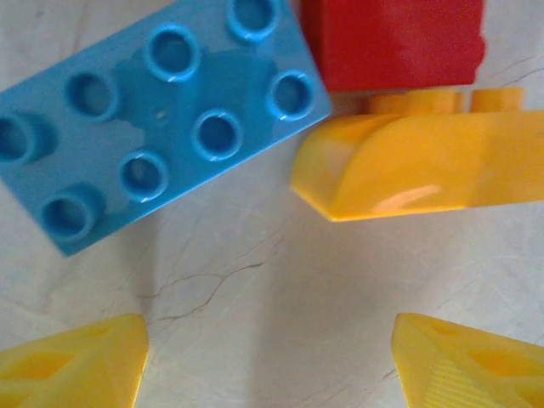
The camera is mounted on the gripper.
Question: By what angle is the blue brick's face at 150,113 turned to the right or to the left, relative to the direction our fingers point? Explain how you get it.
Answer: Normal (right, down, forward): [0.21, 0.26, -0.94]
Fingers: [-0.02, -0.44, 0.90]
Result: 12 degrees right

